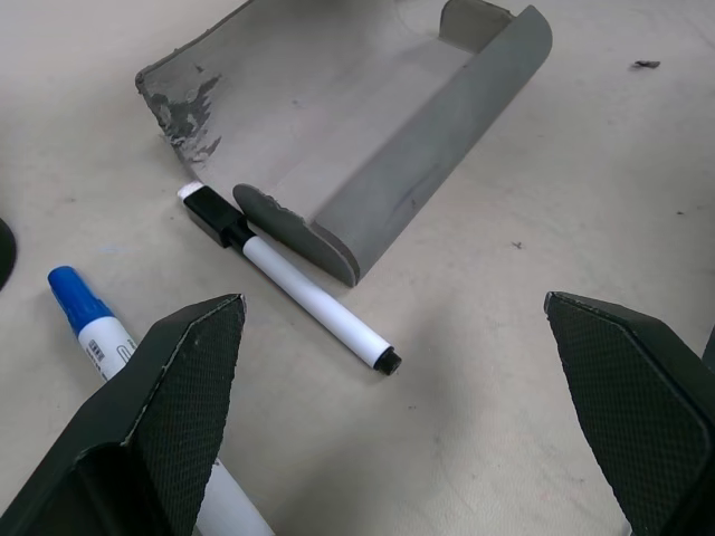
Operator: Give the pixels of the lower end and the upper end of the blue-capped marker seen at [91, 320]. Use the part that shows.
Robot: [126, 368] and [55, 268]
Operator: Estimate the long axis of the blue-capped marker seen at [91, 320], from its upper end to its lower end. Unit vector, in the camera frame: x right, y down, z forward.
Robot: x=0.70, y=0.57, z=-0.43
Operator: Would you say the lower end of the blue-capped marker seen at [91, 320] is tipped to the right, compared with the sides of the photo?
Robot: yes
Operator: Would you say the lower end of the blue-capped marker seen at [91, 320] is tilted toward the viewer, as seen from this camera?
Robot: yes
